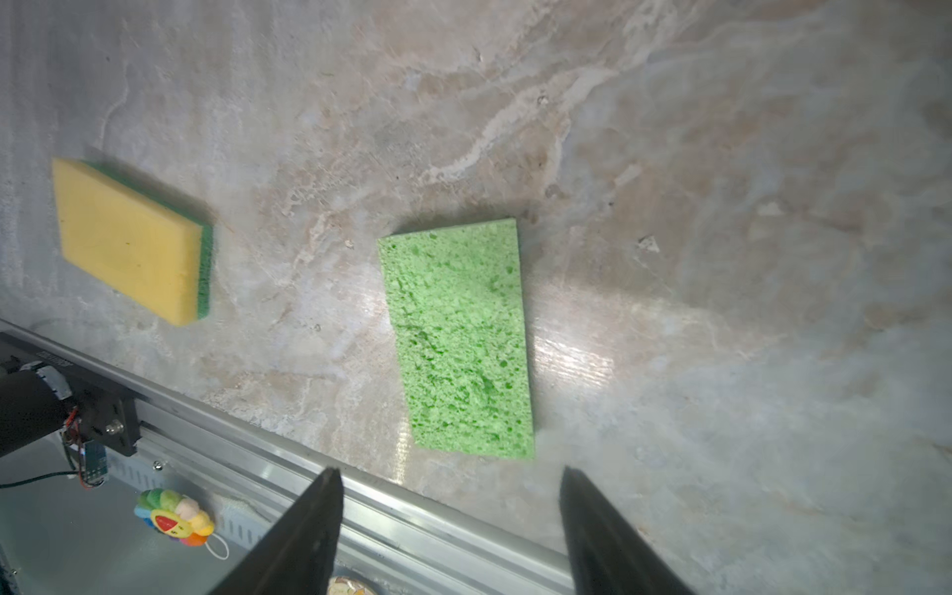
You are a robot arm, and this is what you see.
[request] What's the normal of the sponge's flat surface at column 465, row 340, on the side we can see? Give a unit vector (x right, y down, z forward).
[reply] (-0.26, 0.28, -0.93)
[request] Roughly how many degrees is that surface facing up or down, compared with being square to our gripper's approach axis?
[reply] 10 deg up
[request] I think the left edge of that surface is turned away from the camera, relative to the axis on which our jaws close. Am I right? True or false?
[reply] true
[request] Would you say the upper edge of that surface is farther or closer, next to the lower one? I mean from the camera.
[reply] closer
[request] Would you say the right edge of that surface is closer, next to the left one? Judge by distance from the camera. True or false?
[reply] true
